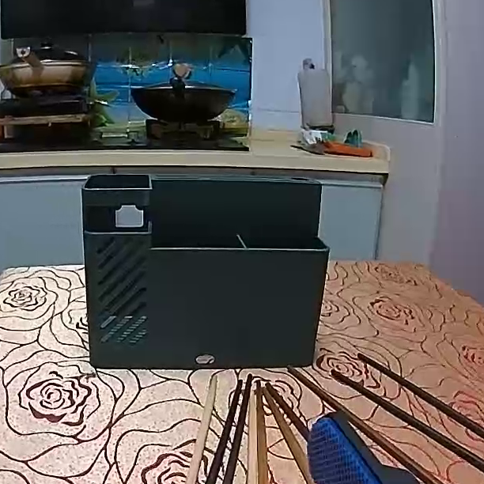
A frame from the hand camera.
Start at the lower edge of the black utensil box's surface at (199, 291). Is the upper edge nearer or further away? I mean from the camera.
Nearer.

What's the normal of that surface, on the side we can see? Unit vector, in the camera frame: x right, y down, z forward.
[0.17, 0.29, -0.94]

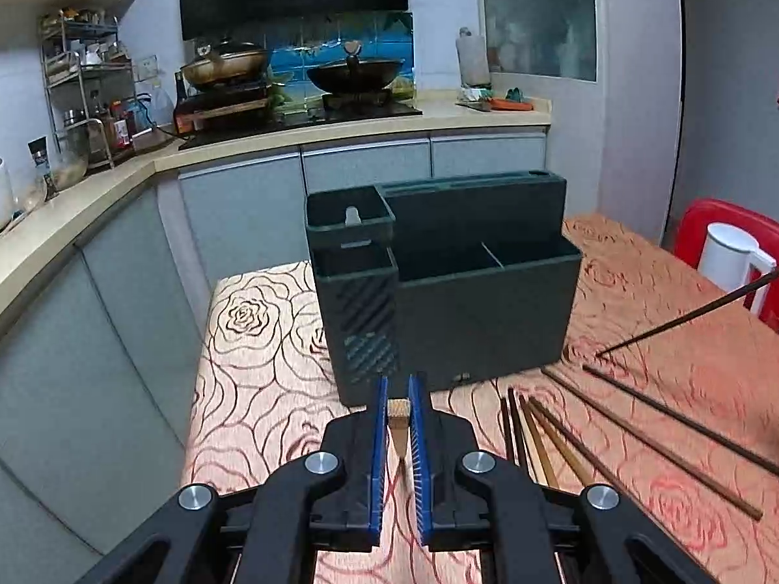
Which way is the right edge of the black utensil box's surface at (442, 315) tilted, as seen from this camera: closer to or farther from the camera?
Farther from the camera.

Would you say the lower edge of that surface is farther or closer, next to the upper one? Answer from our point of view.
Farther.

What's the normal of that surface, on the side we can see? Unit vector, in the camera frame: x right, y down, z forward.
[0.18, 0.52, -0.83]

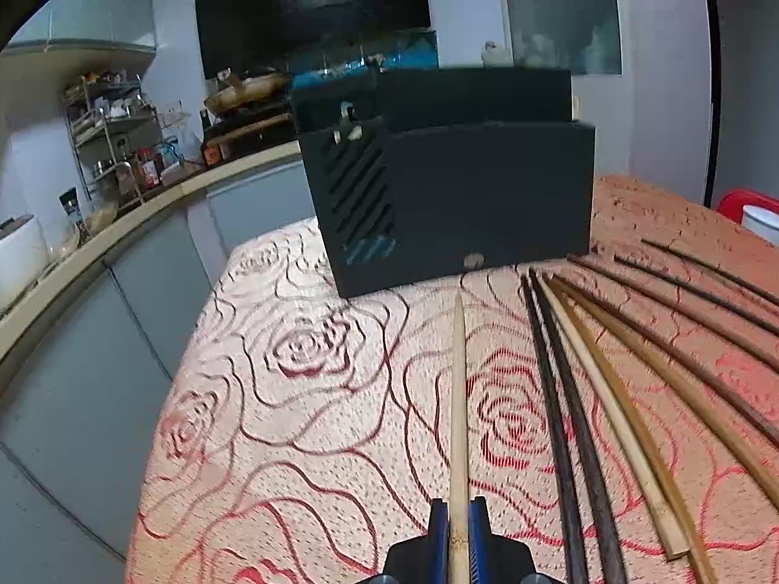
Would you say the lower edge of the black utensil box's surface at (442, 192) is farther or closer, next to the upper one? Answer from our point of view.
Farther.

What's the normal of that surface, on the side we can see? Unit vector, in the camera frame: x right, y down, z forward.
[0.12, 0.45, -0.89]

